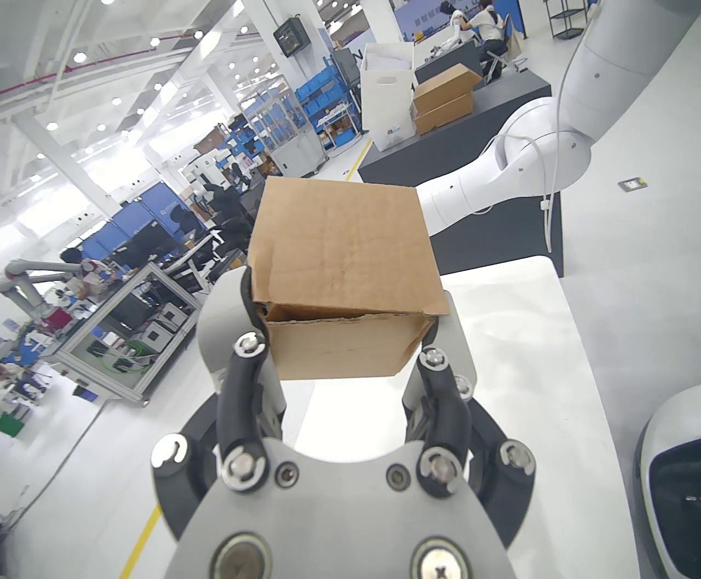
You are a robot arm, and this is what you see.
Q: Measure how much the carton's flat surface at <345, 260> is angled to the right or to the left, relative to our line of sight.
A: 6 degrees right
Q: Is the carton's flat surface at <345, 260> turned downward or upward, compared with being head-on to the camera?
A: up
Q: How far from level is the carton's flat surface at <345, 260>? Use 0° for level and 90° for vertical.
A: 40 degrees
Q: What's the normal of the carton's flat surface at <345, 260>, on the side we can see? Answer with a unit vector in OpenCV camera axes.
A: (0.10, -0.51, -0.86)
